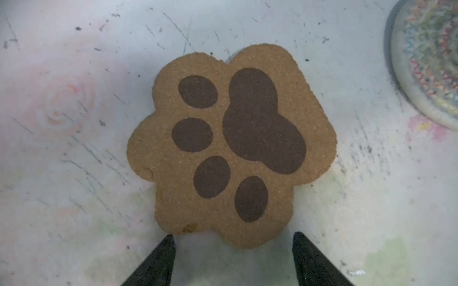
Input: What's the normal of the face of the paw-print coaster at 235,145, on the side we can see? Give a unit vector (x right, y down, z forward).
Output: (0.02, -0.13, -0.99)
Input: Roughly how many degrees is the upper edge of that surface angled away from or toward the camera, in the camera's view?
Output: Away by 7 degrees
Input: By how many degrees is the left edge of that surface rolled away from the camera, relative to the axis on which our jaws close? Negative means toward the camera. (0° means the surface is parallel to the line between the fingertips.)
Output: -2
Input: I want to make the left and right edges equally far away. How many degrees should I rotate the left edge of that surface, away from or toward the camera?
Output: Turn it away from the camera by 3 degrees
